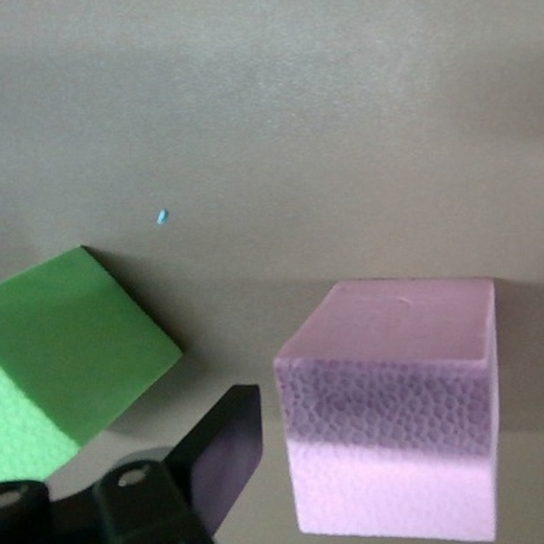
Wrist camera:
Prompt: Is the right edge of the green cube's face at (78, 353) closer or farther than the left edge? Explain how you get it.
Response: Normal (right, down, forward): x=0.64, y=-0.55, z=-0.54
Result: Farther

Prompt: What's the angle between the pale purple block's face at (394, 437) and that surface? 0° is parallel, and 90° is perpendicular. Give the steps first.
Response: Normal (right, down, forward): x=-0.40, y=0.32, z=-0.86
Other normal: x=0.64, y=-0.55, z=-0.54
Result: 88 deg

